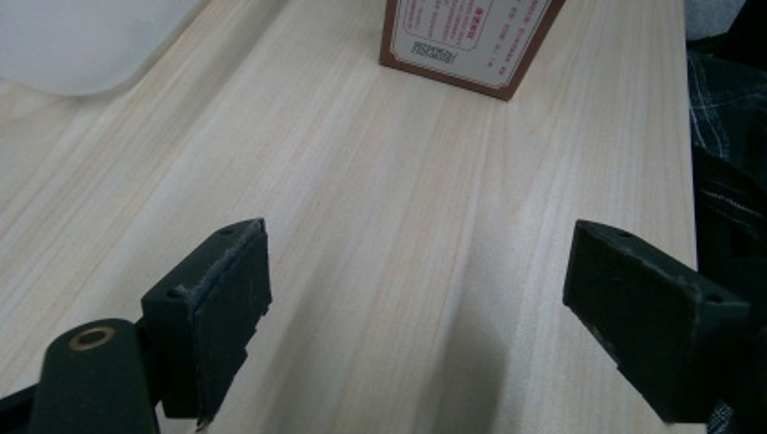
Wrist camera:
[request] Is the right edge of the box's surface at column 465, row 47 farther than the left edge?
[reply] no
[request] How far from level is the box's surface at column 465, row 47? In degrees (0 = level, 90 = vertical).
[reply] 89°
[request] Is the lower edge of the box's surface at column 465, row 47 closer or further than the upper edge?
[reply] further
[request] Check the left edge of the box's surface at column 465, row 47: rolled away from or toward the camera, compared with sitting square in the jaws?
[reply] away
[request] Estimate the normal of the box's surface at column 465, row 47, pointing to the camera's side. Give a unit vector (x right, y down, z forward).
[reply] (-0.26, 0.85, -0.46)
